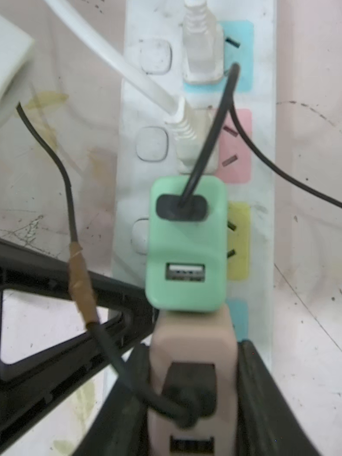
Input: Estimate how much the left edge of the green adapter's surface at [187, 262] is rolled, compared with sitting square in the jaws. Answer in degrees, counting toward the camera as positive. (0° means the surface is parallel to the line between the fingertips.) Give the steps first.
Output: Normal (right, down, forward): (-0.10, -0.05, -0.99)
Line between the fingertips: (1.00, 0.01, -0.07)
Result: -2
